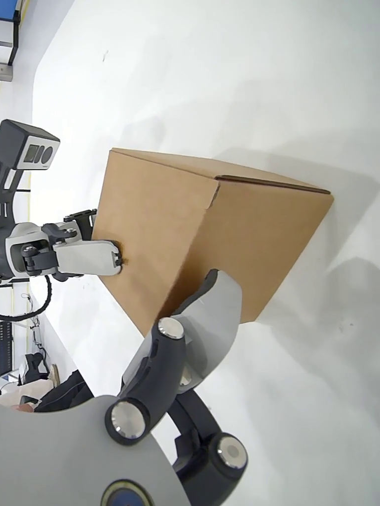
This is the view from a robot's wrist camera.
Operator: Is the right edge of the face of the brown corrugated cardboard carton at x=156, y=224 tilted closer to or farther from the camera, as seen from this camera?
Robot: Closer to the camera
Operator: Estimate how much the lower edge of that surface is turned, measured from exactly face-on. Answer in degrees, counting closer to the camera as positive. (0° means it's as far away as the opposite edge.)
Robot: 0
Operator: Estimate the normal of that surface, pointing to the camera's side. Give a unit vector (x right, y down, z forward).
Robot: [-0.64, 0.06, -0.77]
